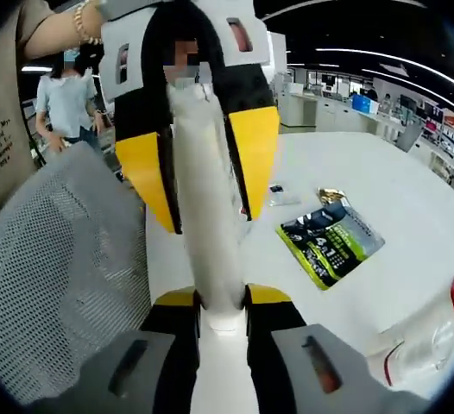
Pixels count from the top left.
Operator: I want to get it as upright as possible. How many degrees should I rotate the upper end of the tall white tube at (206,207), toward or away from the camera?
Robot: Turn it 19° toward the camera
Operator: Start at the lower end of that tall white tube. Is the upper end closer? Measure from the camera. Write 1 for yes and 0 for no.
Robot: 1
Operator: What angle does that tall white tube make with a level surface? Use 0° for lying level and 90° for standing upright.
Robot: 71°
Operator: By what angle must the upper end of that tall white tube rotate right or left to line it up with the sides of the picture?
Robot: Turn it 9° right
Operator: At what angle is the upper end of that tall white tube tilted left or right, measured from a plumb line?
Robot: 0°
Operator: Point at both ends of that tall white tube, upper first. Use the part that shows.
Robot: (189,83) and (228,330)
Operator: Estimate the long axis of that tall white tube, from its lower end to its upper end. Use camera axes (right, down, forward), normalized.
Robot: x=-0.11, y=-0.94, z=-0.34
